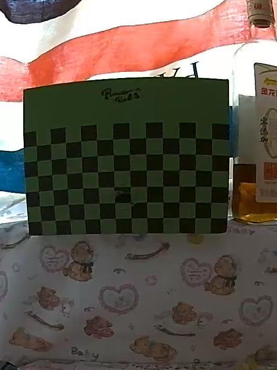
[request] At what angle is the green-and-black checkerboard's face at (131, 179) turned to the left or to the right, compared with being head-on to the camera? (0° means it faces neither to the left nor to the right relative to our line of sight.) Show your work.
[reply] Normal (right, down, forward): [-0.06, 0.09, -0.99]
Result: left by 4°
